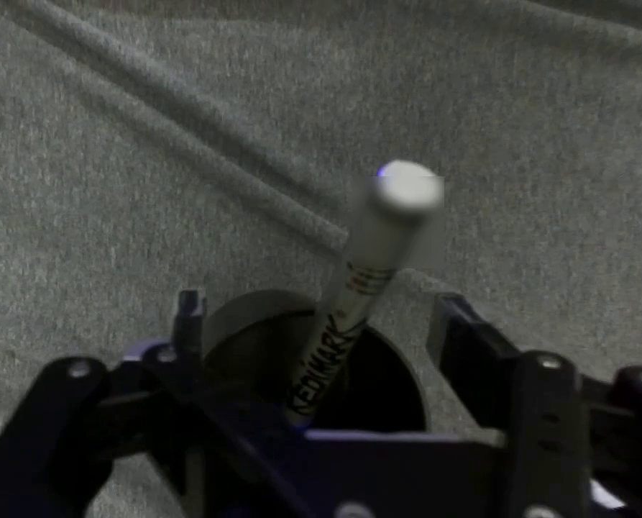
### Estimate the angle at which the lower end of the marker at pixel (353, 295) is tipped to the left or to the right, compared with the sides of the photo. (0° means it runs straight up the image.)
26° to the left

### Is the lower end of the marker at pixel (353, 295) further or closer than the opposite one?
further

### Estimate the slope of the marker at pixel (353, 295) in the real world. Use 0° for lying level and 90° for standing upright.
44°

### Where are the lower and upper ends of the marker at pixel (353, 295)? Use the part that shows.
(290, 422) and (418, 164)

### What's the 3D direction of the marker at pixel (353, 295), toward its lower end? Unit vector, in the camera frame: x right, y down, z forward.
[-0.27, 0.69, 0.67]

